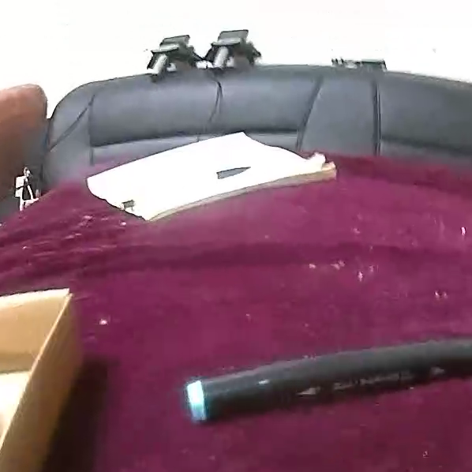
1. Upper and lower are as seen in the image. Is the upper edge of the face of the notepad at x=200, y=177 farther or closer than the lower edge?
farther
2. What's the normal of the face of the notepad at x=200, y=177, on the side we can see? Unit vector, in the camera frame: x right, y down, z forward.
x=-0.03, y=-0.90, z=-0.44
